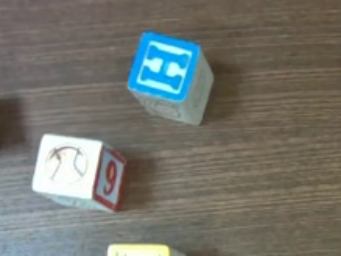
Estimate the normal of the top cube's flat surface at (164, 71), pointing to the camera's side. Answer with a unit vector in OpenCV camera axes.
x=-0.31, y=-0.37, z=-0.88
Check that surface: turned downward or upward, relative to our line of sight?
Up
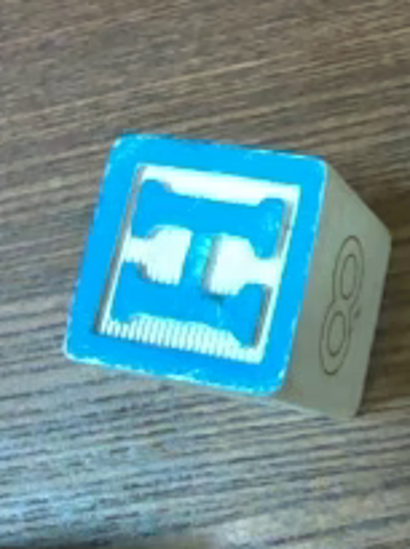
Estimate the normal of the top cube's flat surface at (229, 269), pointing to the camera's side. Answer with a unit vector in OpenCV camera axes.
x=-0.46, y=-0.23, z=-0.86
